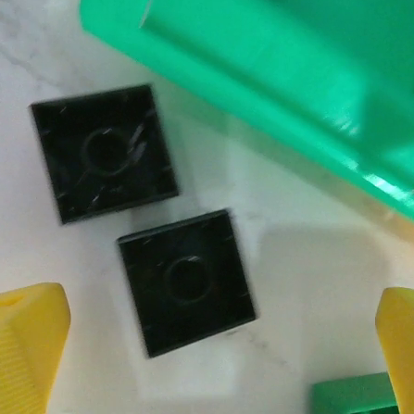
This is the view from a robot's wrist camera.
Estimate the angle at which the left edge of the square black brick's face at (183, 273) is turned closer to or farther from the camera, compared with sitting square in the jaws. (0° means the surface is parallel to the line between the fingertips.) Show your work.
Normal (right, down, forward): x=0.20, y=-0.06, z=-0.98
Line between the fingertips: x=1.00, y=0.01, z=-0.05
Result: Closer by 14 deg

